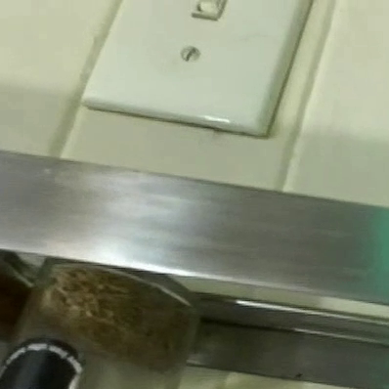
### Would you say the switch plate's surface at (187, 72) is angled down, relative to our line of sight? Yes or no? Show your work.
Normal (right, down, forward): [-0.35, -0.48, -0.81]
Result: no

